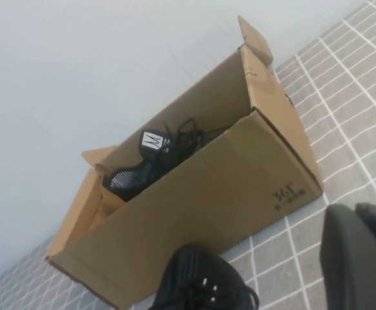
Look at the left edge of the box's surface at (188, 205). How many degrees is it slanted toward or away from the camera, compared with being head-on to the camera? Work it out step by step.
Normal (right, down, forward): (-0.03, 0.55, -0.84)
Result: 2° away

